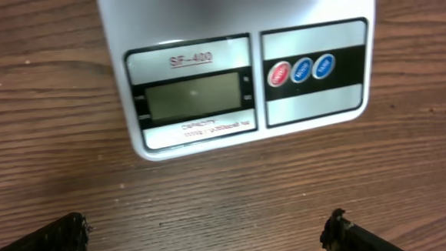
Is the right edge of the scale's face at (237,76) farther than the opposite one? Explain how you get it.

Normal (right, down, forward): [0.25, 0.24, -0.94]
Result: Yes.

